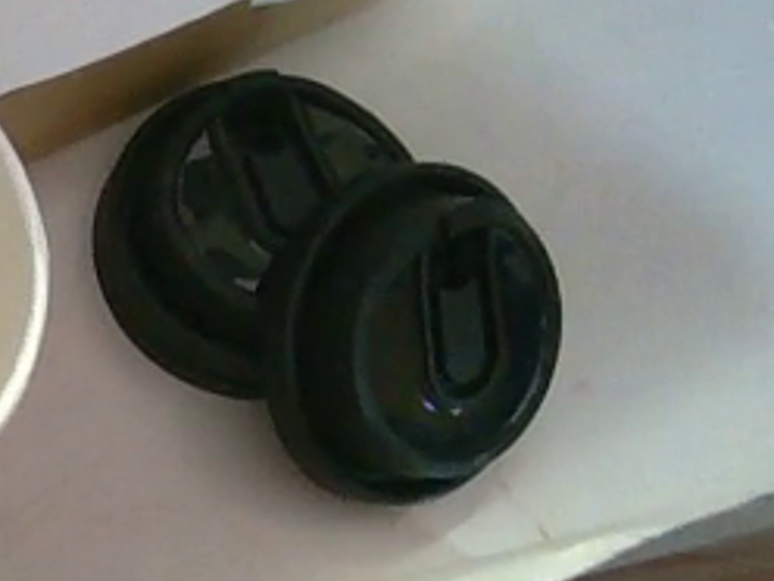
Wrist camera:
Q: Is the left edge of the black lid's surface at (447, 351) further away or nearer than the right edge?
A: Nearer.
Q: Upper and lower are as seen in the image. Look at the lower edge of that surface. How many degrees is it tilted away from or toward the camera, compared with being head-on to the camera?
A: 4° away.
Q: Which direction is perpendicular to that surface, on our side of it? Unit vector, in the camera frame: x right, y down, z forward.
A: x=0.67, y=0.01, z=-0.74
